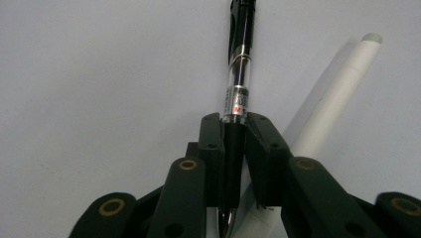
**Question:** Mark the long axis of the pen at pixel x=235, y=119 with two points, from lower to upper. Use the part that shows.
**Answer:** x=229, y=237 and x=242, y=0

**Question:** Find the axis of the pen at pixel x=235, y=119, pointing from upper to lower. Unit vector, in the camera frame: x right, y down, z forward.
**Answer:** x=-0.08, y=0.97, z=-0.23

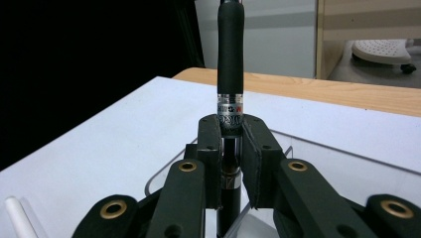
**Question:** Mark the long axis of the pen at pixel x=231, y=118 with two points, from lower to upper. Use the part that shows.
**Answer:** x=231, y=237 and x=230, y=0

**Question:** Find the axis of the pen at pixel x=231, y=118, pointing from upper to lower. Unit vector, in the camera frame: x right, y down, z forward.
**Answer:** x=0.00, y=1.00, z=0.00

